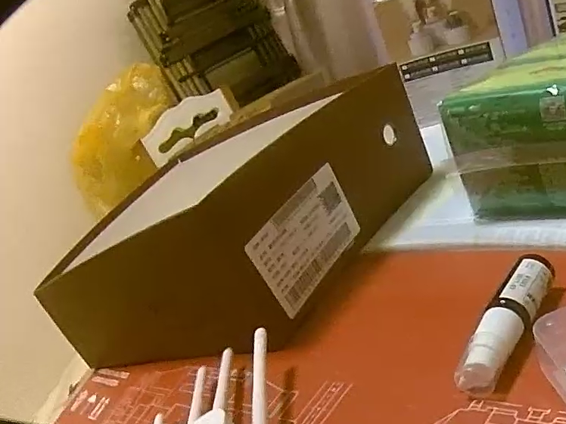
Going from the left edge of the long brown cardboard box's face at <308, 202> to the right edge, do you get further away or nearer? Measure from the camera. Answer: further away
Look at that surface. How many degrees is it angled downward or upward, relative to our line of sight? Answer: 12° up
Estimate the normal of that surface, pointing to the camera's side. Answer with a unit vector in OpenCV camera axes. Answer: x=0.68, y=-0.15, z=-0.72
